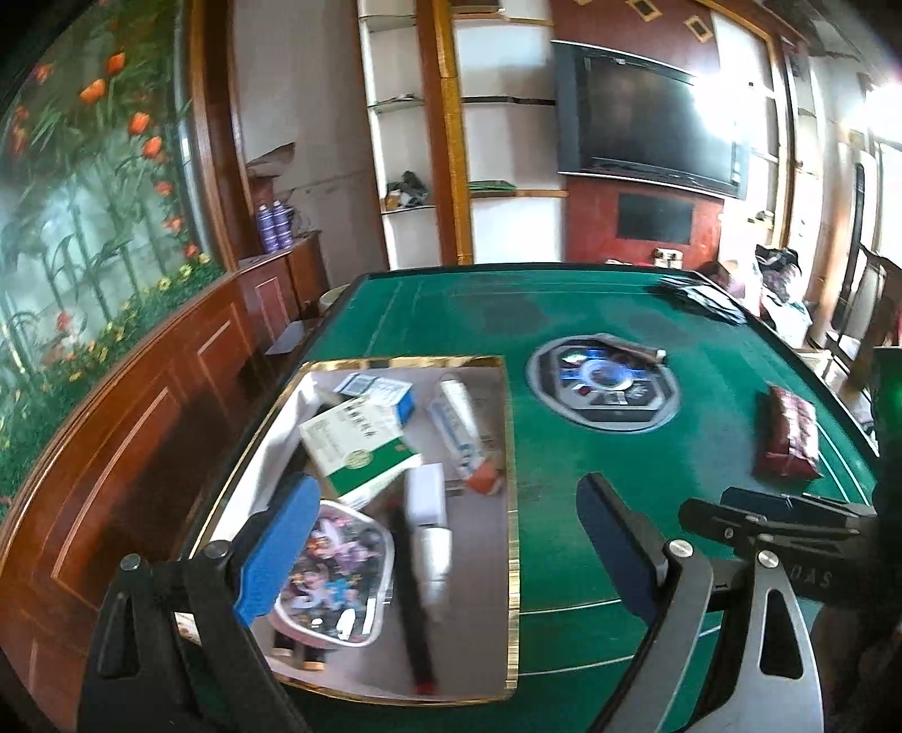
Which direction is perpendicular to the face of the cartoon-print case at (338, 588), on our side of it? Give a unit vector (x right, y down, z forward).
[0.49, -0.74, -0.46]
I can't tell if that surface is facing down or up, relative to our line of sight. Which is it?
Up
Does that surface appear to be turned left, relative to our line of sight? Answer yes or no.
No
